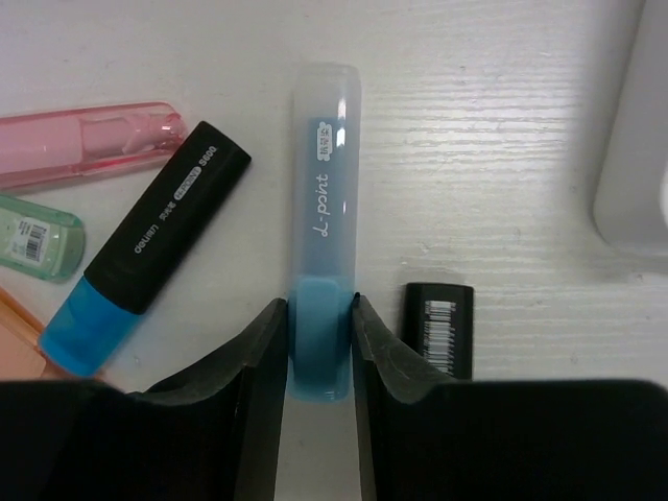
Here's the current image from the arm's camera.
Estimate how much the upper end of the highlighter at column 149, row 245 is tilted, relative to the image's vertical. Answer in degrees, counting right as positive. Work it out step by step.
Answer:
Ends: upper column 227, row 137; lower column 61, row 368
Result: 36
